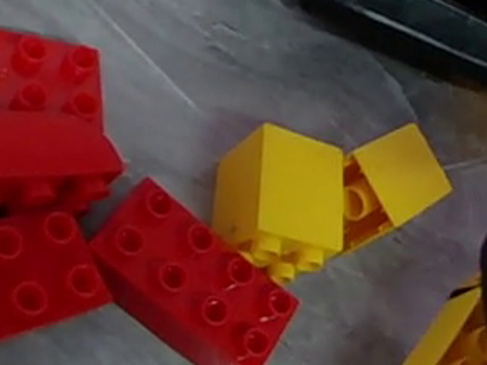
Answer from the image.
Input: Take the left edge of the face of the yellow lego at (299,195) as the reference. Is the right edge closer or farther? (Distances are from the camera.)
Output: Farther.
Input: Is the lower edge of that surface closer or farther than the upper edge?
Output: Closer.
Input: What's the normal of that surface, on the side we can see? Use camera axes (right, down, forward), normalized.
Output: [0.51, -0.36, -0.78]
